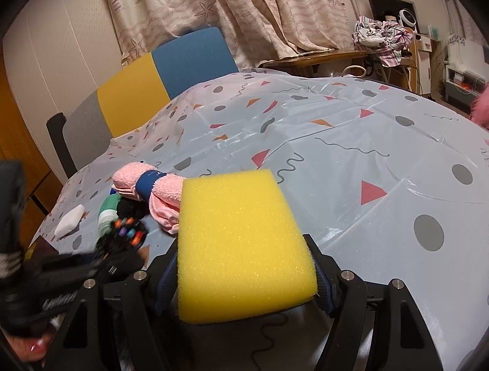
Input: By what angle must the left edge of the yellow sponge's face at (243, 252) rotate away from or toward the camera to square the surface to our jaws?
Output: Turn it toward the camera by 1 deg
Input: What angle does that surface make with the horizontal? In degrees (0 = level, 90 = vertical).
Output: 16 deg
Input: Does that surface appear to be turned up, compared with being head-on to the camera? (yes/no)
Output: Yes
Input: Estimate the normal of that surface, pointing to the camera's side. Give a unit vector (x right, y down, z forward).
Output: x=-0.01, y=-0.77, z=-0.64
